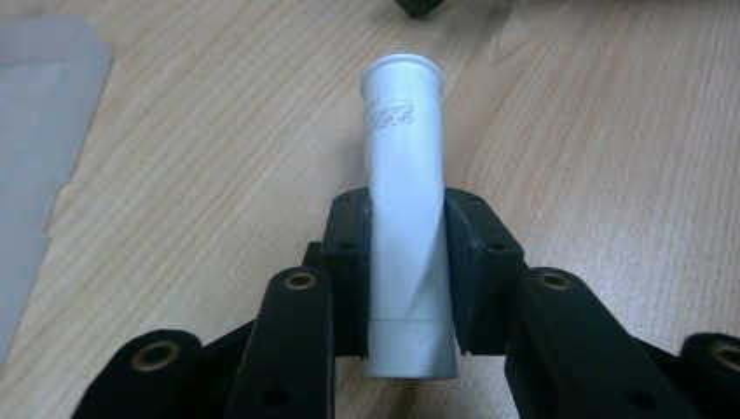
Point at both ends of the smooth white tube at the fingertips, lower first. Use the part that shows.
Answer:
(415,378) and (398,54)
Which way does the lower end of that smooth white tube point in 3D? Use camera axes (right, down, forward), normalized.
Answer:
x=0.02, y=0.94, z=-0.33
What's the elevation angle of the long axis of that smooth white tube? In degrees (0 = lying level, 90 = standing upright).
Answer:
9 degrees
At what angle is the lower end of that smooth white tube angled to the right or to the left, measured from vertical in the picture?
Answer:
to the right by 3 degrees
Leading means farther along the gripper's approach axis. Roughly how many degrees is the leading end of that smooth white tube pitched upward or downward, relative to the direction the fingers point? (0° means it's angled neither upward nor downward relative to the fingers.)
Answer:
upward by 53 degrees
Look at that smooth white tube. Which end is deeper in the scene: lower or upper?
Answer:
the upper end
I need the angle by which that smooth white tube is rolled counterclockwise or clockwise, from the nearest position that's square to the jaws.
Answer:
counterclockwise by 1 degree
